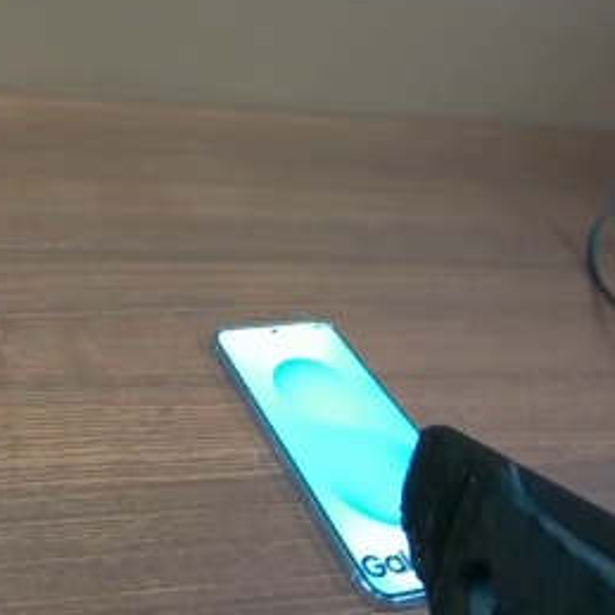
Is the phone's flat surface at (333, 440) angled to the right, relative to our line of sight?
yes
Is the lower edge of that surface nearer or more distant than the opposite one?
nearer
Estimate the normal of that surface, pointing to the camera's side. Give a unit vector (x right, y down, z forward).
(0.27, -0.77, -0.57)
